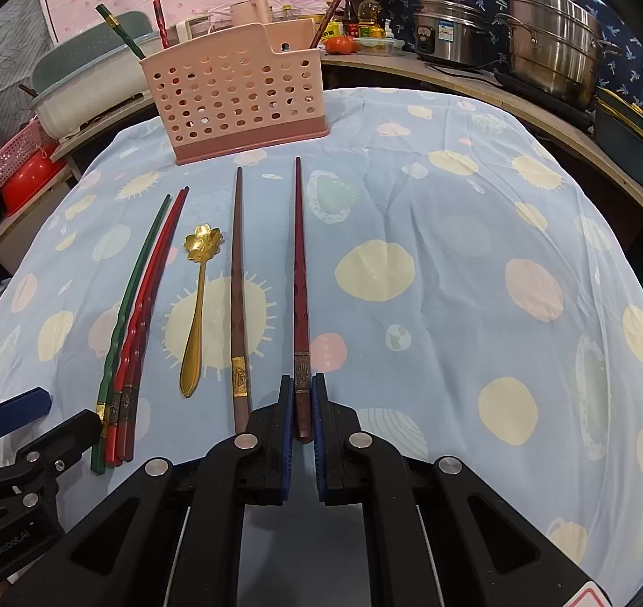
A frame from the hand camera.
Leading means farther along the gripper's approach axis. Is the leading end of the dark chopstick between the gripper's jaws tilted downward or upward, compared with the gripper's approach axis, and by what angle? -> Upward by 41°.
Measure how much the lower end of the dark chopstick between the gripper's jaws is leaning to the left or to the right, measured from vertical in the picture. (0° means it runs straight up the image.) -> To the right by 1°.
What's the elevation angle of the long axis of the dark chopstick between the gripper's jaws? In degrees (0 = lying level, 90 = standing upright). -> 1°.
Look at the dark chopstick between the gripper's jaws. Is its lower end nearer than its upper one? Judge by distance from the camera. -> Yep.
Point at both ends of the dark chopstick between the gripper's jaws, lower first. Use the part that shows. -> (303, 442) and (298, 157)
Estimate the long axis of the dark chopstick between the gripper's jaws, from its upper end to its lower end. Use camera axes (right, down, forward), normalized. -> x=0.06, y=0.80, z=-0.60
